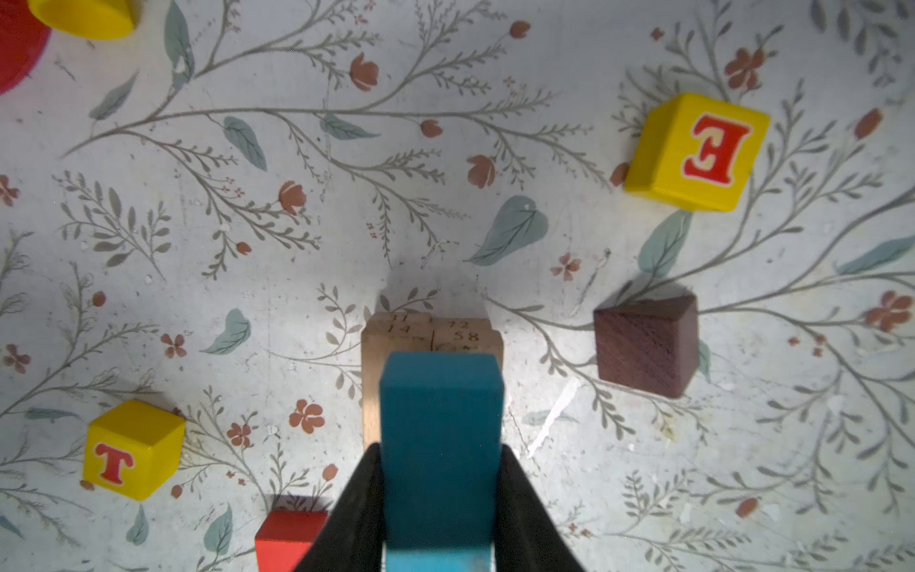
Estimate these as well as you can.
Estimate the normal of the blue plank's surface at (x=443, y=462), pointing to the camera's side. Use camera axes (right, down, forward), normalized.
[0.04, 0.22, -0.97]
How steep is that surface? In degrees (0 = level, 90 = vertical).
3 degrees
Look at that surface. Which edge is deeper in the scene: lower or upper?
lower
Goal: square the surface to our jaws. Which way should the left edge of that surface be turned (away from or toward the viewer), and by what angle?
turn it toward the viewer by 1 degree
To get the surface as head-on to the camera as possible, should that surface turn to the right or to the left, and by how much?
0 degrees
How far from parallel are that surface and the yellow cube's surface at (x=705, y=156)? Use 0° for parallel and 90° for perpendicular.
3 degrees
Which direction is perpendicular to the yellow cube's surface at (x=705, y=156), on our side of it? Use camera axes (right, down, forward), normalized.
[-0.02, 0.22, -0.98]
